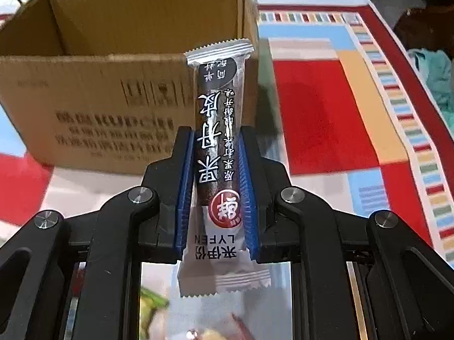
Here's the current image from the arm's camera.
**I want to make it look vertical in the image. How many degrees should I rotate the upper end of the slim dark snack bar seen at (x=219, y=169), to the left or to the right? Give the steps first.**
Ends: upper (x=220, y=39); lower (x=217, y=296)
Result: turn it 1 degree left

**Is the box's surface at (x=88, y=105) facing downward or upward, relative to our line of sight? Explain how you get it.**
Normal (right, down, forward): (0.00, 0.85, -0.53)
Result: down

